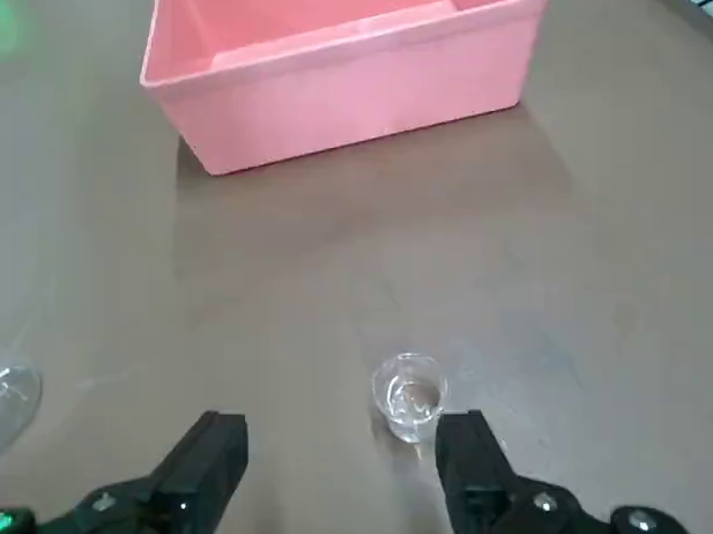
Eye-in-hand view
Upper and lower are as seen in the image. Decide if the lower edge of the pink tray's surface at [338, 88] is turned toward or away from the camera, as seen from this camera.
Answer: Away
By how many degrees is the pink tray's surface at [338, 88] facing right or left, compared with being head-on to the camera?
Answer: 11 degrees right
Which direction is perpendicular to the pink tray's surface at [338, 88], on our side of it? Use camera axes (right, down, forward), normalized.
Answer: x=0.19, y=0.83, z=-0.52
